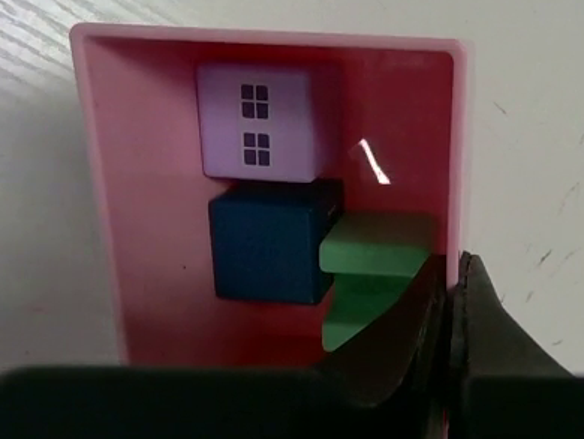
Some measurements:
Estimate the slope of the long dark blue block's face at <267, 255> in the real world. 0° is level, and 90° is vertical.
39°

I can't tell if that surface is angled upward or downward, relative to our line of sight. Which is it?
Down

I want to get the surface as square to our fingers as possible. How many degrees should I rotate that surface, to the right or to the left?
Turn it 5° left

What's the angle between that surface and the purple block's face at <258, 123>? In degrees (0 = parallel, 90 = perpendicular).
1°

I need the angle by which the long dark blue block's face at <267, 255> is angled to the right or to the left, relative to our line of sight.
16° left

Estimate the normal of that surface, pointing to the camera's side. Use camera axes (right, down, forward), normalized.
(-0.22, 0.30, -0.93)

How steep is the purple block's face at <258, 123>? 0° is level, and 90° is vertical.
40°

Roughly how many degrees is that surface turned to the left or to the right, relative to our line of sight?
17° left

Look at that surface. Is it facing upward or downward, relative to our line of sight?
Down

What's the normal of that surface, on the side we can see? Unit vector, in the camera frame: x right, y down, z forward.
(-0.23, 0.32, -0.92)

